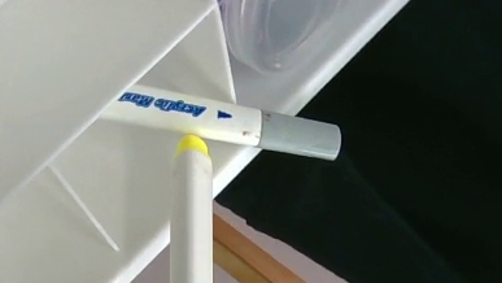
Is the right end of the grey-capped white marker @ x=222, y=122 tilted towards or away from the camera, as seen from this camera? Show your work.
Ends: right x=339, y=146; left x=102, y=98
Axis, left to right (right, down, forward): x=0.93, y=0.18, z=0.32
Result: away
